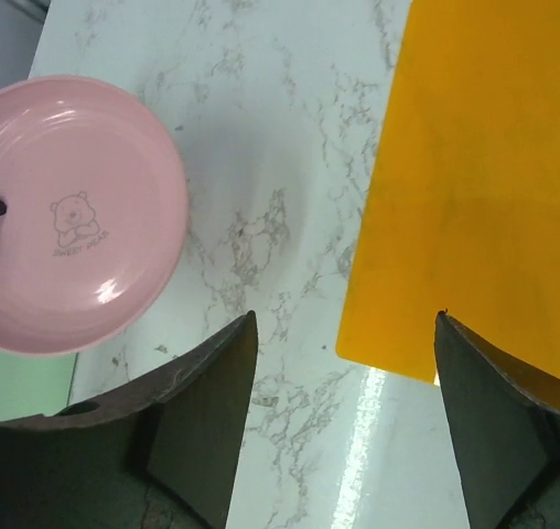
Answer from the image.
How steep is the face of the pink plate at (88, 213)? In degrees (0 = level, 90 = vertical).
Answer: 24°.
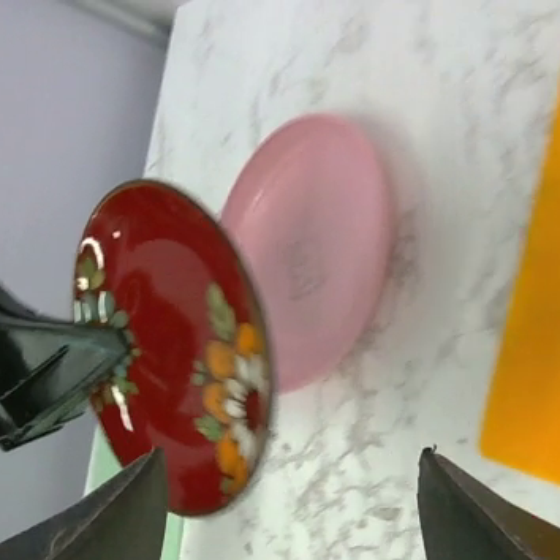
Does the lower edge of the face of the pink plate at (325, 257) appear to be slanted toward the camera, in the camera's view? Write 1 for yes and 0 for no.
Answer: 1
